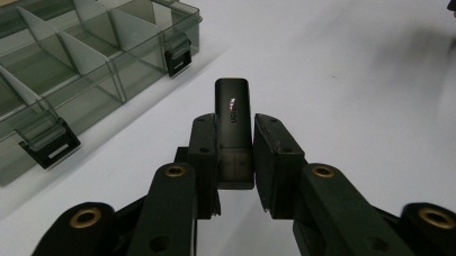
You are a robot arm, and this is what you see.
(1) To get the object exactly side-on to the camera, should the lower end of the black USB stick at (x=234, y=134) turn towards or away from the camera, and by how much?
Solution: turn it 30 degrees away from the camera
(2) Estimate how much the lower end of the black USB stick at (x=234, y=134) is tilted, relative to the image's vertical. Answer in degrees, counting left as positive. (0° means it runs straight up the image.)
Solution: -4
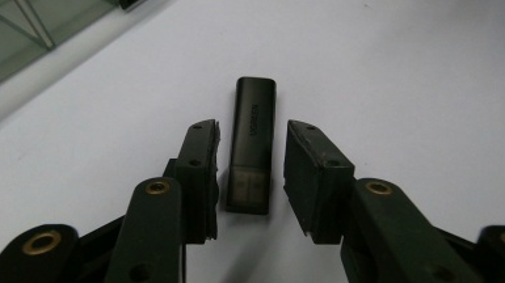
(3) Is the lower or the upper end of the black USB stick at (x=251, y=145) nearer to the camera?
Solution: lower
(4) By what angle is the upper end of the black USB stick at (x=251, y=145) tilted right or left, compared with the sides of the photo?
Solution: 5 degrees right
